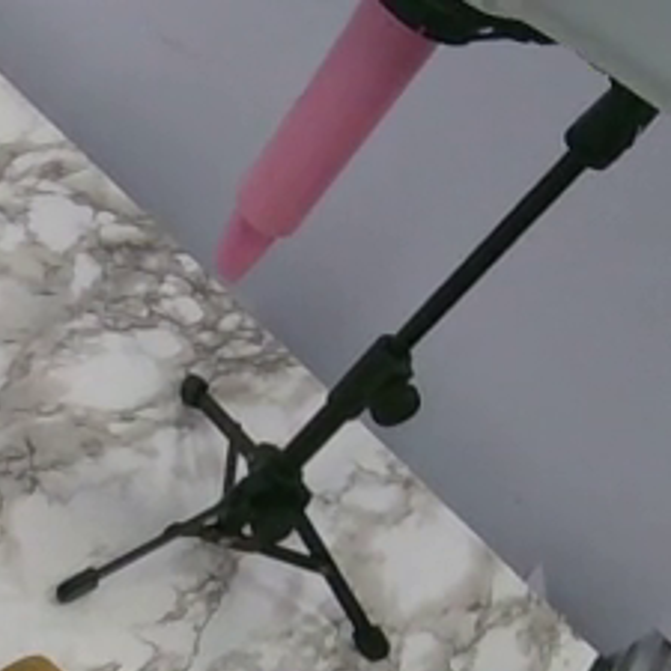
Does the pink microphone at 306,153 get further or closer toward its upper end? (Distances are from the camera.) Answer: closer
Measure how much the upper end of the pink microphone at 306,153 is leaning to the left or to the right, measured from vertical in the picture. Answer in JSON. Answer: {"direction": "right", "degrees": 36}
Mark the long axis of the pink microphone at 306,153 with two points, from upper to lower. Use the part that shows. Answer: 402,19 and 220,272
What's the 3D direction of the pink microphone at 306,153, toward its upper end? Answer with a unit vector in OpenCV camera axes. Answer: [0.52, -0.58, -0.63]
